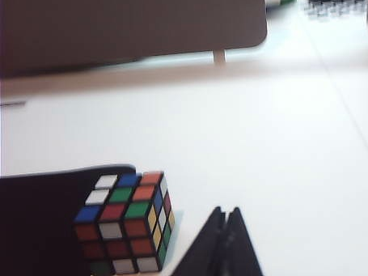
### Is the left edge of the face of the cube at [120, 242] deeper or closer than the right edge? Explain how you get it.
Normal (right, down, forward): [-0.15, 0.51, -0.85]
Result: deeper

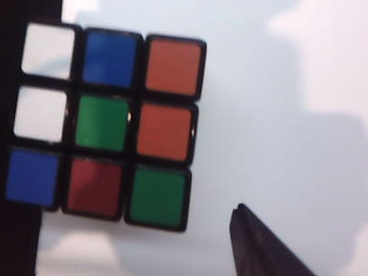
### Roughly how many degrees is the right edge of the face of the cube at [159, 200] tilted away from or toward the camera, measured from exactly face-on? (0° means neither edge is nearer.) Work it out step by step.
Normal (right, down, forward): [0.07, 0.18, -0.98]
Result: 0°

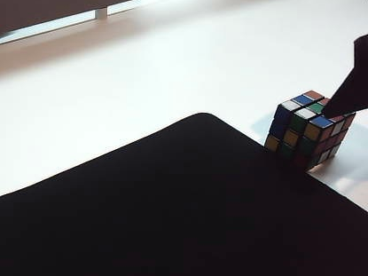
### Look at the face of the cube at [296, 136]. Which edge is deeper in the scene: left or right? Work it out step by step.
Normal (right, down, forward): [-0.72, 0.29, -0.64]
Result: left

